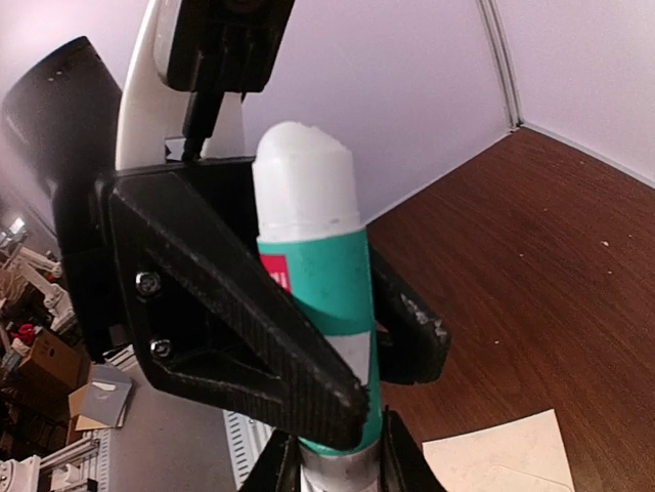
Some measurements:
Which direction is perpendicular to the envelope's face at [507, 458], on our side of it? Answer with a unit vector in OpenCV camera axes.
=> x=-0.43, y=-0.67, z=-0.60
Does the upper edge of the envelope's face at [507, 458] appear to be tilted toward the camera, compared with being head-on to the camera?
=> no
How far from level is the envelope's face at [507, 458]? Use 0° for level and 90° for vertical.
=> 0°
